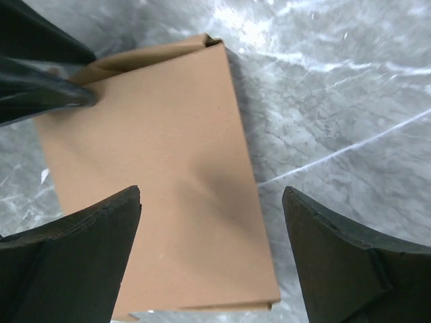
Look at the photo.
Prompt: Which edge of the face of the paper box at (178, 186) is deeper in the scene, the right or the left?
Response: left

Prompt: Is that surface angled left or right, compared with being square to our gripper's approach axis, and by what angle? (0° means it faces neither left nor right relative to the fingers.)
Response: 14° left

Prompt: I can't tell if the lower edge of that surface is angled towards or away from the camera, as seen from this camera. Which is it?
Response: away

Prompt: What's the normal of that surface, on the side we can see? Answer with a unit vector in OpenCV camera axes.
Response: x=-0.22, y=0.22, z=-0.95

